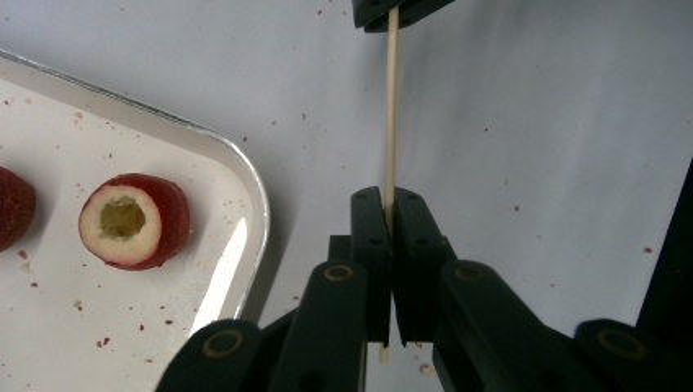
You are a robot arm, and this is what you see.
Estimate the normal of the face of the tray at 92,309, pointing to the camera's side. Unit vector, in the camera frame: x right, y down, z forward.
x=0.03, y=-0.02, z=-1.00
